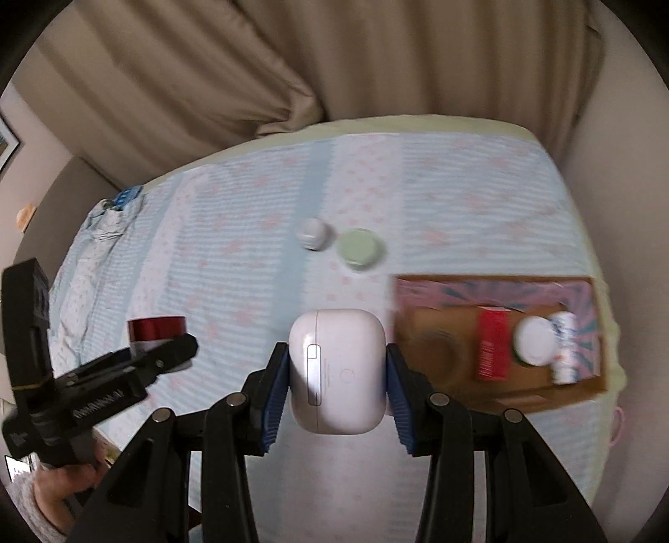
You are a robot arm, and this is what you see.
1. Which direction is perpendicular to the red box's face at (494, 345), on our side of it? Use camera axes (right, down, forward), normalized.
(-0.27, -0.42, -0.87)
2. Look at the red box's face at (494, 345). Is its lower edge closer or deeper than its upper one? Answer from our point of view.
Closer.
